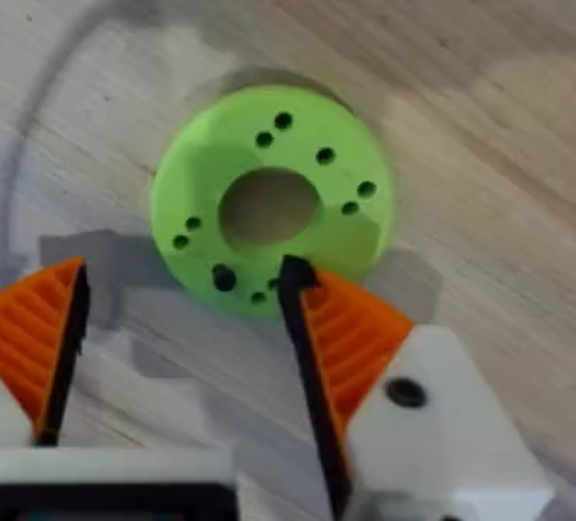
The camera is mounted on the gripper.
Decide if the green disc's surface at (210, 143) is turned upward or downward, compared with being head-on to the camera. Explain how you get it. Normal (right, down, forward): (0.09, 0.42, -0.90)
Result: Downward
